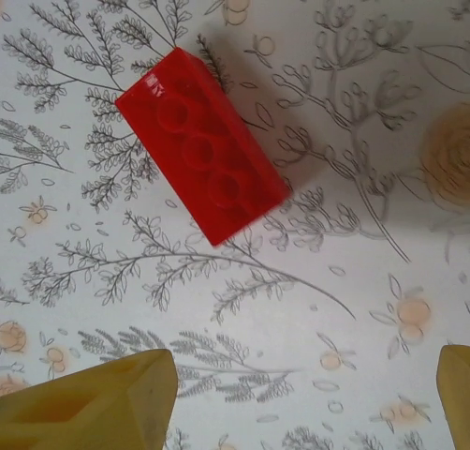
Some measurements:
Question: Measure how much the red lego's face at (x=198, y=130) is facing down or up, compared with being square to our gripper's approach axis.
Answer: 15 degrees up.

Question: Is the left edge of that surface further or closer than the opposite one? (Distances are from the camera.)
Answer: Further.

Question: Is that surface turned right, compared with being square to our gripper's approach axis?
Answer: No.

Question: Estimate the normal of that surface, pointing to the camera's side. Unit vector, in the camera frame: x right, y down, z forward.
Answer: (-0.33, 0.17, -0.93)

